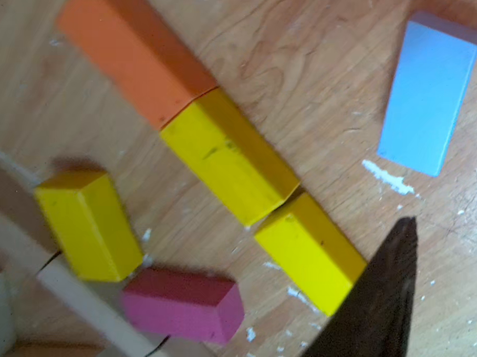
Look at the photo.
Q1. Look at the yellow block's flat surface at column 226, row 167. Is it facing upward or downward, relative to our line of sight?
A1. Down.

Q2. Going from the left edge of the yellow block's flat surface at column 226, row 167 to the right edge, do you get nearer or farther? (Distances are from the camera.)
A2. Nearer.

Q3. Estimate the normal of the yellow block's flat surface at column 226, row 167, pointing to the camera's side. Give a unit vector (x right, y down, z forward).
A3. [-0.58, 0.54, -0.61]

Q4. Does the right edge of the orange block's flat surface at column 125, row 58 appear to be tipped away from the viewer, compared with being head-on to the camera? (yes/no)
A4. No.

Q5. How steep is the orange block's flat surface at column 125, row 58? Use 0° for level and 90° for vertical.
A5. 4°.

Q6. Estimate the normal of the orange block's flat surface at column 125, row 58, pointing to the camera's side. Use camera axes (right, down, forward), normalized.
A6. [-0.58, 0.51, -0.63]

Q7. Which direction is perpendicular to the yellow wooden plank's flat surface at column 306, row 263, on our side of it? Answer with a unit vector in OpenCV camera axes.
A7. [-0.58, 0.53, -0.61]

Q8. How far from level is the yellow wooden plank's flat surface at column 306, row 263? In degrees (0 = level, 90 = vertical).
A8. 2°.

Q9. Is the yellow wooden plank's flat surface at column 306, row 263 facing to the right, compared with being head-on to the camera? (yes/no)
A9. No.

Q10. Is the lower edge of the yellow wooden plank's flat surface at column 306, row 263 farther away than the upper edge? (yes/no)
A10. Yes.

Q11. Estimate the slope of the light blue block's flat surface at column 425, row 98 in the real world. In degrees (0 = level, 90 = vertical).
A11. 1°.

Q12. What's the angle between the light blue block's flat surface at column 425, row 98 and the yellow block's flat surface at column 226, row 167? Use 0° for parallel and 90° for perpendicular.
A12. 2°.

